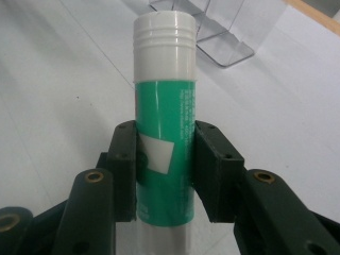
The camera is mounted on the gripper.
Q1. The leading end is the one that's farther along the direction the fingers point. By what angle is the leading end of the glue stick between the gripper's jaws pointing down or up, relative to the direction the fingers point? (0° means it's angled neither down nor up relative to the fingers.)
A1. 75° up

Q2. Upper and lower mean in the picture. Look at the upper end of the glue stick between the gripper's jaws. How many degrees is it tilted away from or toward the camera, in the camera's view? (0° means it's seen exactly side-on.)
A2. 6° toward

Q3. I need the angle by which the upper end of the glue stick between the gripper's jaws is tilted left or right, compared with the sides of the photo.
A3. 1° right

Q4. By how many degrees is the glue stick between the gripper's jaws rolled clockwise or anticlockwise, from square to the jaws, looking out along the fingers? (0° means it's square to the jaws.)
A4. 0°

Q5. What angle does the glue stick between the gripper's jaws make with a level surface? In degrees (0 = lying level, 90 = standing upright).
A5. 37°

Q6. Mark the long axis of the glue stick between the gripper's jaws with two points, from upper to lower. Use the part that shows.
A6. (167, 11) and (164, 254)

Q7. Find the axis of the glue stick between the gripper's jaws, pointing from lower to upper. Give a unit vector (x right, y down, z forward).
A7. x=0.01, y=-1.00, z=-0.06

